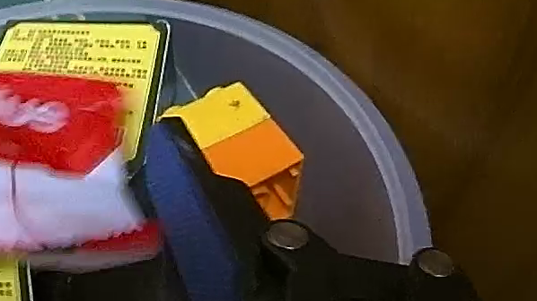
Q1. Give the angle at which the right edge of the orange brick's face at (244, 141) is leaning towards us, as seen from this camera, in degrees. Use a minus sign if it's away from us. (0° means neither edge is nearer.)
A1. -2

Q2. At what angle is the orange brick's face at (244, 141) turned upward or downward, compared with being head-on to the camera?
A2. 38° upward

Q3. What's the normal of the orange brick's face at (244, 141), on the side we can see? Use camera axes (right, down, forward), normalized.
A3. [0.07, -0.60, -0.80]

